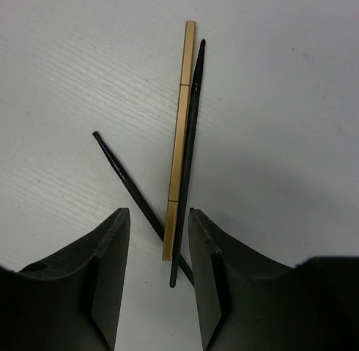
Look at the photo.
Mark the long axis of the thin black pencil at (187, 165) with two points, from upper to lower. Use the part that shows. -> (201, 39) and (172, 287)
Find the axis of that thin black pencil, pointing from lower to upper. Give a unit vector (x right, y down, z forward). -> (0.11, -0.99, -0.09)
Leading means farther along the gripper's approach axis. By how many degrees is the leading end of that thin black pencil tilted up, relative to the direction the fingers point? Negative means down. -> 47
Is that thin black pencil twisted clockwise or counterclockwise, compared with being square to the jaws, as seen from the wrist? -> clockwise
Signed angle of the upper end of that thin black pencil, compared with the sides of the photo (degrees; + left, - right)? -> -7
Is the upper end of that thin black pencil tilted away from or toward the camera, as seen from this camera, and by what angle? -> toward the camera by 4°
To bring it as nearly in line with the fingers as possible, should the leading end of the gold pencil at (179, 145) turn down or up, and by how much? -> turn it down by 45°
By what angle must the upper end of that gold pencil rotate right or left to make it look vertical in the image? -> turn it left by 6°
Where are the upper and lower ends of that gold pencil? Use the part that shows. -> (191, 21) and (167, 260)
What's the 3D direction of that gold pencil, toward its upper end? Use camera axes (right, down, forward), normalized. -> (0.10, -0.99, -0.07)
